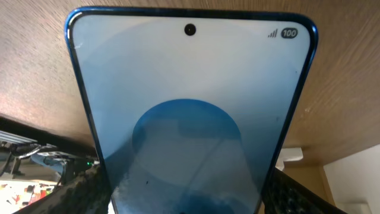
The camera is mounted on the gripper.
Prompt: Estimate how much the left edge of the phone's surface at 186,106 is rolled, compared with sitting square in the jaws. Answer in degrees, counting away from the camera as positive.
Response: 1

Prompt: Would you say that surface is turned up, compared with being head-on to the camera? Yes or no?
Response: no

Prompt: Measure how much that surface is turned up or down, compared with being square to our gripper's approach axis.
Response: down by 1°

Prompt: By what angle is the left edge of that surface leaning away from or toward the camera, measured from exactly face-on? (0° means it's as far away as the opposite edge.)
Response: away by 3°

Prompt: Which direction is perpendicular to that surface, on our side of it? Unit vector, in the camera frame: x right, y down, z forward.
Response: [-0.03, 0.46, -0.89]

